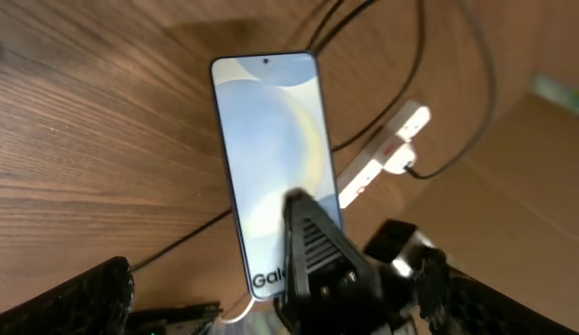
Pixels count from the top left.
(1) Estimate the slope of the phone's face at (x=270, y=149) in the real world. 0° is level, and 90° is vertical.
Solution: 42°
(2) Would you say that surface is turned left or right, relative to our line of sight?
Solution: right
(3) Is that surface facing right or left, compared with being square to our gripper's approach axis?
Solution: right
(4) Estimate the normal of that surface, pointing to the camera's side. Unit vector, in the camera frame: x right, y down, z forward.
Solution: [0.36, 0.03, -0.93]
